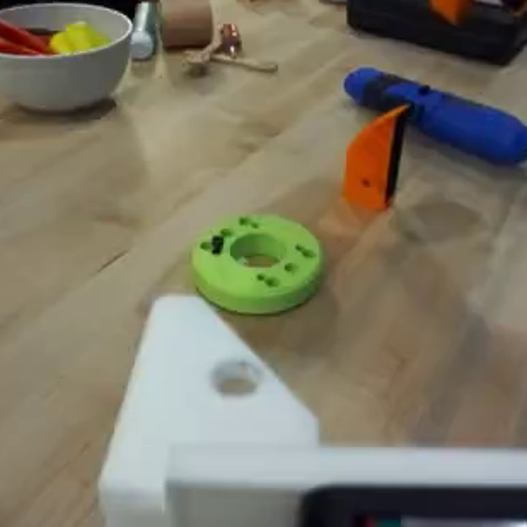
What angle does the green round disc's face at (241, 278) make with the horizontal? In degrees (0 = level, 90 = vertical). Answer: 1 degree.
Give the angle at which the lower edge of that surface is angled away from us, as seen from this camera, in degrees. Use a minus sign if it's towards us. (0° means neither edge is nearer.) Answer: -48
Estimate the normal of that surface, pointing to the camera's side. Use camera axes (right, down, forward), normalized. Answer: (0.02, -0.76, -0.65)
